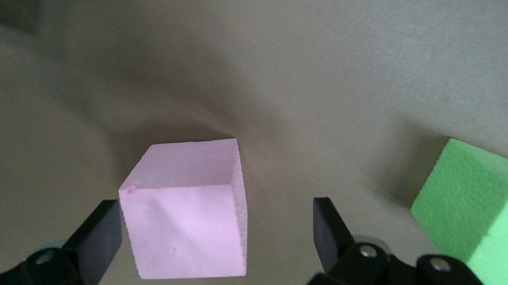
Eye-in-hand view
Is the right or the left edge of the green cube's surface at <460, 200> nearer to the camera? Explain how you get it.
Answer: Normal (right, down, forward): x=-0.94, y=-0.34, z=-0.07
Result: The right edge
